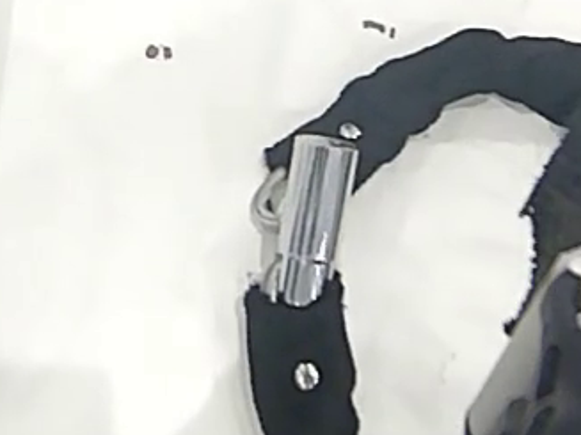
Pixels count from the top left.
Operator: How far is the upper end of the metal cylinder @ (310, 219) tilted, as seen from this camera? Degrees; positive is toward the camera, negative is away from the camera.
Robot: 4
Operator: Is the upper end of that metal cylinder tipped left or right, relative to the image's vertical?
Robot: right
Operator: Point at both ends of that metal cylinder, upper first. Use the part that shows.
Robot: (327, 135) and (292, 305)
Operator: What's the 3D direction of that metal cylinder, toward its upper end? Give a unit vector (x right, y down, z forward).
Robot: [0.22, -0.97, -0.07]
